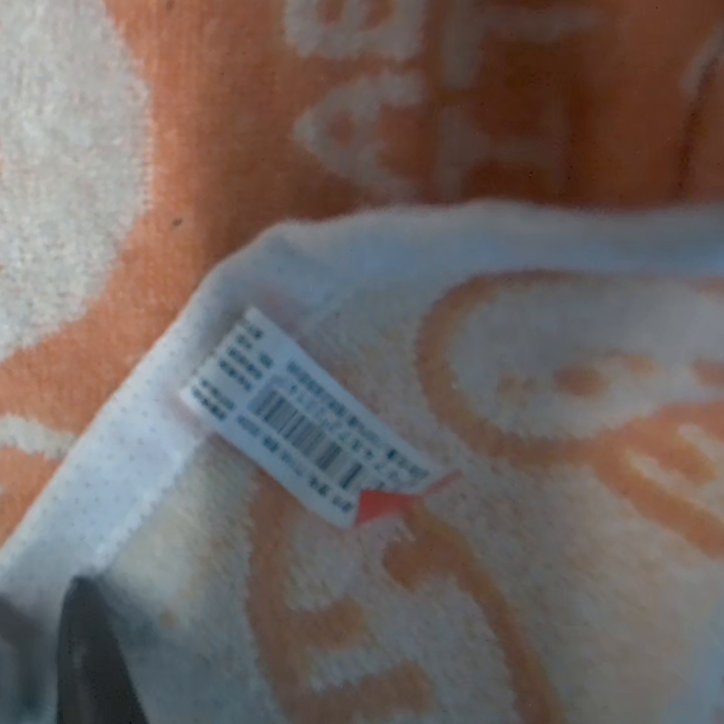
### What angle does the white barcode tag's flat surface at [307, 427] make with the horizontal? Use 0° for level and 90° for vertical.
2 degrees

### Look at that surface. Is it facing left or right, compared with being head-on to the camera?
right

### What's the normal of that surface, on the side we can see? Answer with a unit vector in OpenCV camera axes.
x=0.58, y=0.23, z=-0.78

